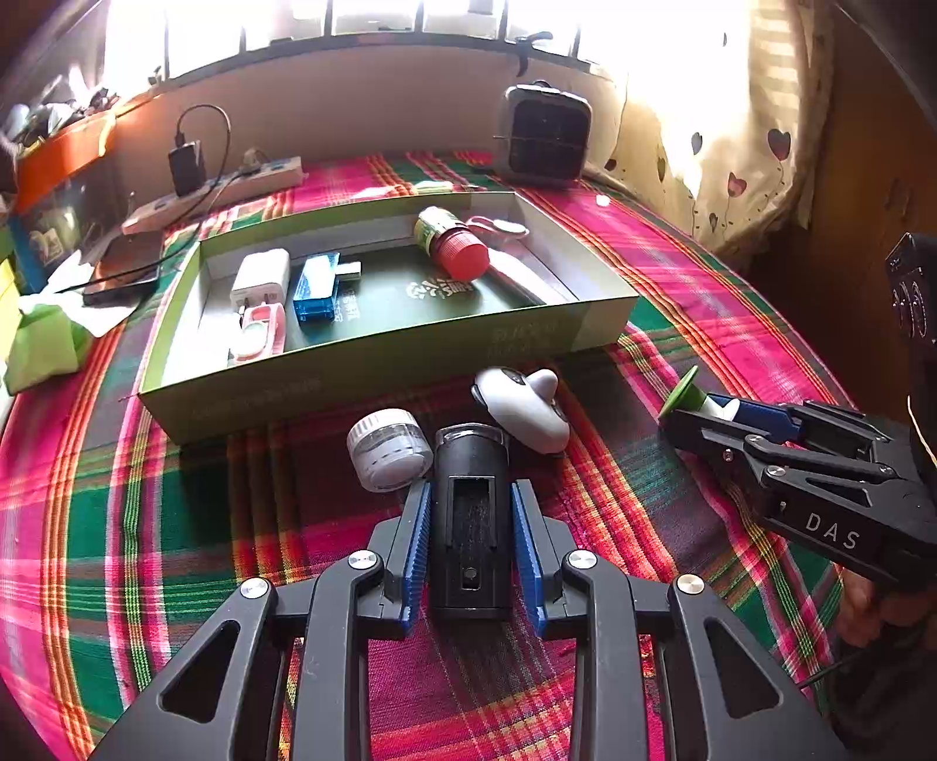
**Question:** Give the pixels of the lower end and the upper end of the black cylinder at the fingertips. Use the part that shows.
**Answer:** column 474, row 619 and column 468, row 423

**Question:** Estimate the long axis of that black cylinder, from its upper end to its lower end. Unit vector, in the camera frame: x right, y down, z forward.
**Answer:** [0.03, 0.79, -0.62]

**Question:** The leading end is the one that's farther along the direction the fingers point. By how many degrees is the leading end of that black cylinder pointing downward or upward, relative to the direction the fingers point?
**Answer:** Up by 39°

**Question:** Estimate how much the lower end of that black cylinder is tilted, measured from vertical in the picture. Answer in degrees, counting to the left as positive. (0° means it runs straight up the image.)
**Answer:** -2

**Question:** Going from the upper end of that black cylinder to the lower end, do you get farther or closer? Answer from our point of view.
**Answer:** Closer

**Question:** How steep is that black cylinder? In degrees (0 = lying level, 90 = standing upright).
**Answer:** 4°

